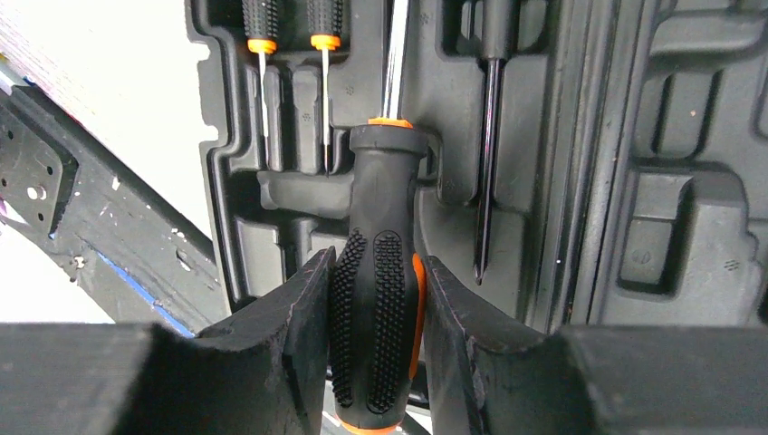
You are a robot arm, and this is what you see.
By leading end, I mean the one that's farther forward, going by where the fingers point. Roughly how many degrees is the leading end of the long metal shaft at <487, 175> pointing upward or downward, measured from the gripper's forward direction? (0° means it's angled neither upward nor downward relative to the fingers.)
Up by 59 degrees
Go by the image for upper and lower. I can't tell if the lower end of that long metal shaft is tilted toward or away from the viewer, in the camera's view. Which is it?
Away
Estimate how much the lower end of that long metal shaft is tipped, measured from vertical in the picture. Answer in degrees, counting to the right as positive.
-4
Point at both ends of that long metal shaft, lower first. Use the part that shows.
<479, 285> and <495, 59>
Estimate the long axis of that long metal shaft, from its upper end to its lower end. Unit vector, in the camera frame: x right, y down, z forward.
x=0.01, y=0.94, z=0.33
